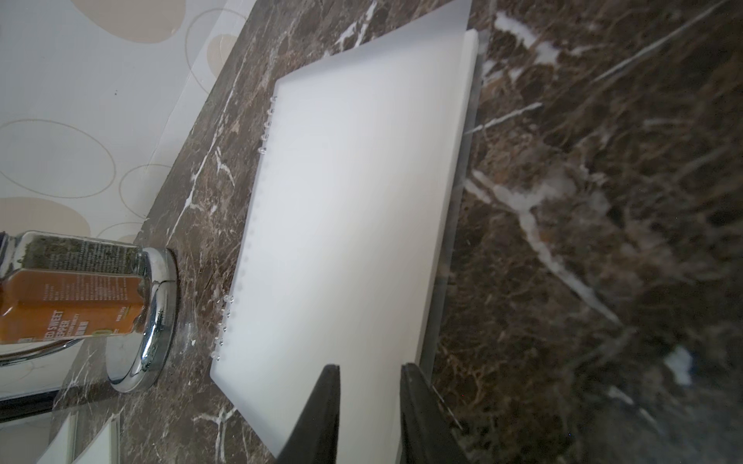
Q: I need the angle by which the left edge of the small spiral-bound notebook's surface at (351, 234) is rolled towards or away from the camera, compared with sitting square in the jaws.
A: Away by 35 deg.
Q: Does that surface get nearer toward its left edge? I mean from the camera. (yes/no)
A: No.
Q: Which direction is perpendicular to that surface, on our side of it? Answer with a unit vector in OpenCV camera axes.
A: (-0.56, -0.18, -0.81)
